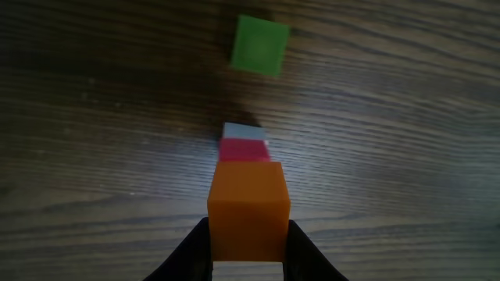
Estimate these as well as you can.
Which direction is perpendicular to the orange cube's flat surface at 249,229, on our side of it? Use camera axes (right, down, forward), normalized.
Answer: (0.02, 0.30, -0.95)
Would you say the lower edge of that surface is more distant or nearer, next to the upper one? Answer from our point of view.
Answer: More distant.
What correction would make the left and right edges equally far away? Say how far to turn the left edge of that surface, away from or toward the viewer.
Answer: Turn it 1 deg away from the viewer.
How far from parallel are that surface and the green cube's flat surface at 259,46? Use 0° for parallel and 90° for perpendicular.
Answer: 4 deg.
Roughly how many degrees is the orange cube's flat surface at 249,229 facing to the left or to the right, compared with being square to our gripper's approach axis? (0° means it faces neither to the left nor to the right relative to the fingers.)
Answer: 4 deg to the right.
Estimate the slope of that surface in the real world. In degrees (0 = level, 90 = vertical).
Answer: 4 deg.
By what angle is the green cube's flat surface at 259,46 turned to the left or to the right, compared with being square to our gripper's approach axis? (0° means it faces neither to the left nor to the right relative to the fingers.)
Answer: 8 deg to the right.
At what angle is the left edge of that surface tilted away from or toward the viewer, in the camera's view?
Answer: 7 deg toward the viewer.
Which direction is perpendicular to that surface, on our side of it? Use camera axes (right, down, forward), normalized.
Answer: (0.09, 0.32, -0.94)
